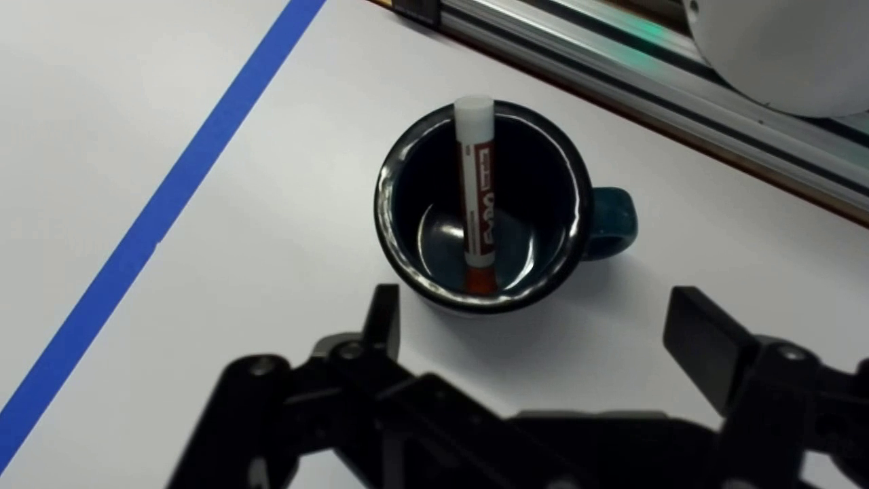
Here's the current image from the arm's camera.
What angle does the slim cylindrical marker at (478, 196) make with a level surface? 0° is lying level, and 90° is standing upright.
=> 47 degrees
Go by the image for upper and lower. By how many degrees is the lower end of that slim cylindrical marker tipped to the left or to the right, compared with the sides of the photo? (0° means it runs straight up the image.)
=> 1 degree right
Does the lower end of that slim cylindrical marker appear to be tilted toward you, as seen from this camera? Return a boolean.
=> false
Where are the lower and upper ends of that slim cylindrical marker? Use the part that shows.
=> (480, 293) and (475, 95)
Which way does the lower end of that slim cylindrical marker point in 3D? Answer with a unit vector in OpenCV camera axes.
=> x=0.07, y=0.83, z=0.56
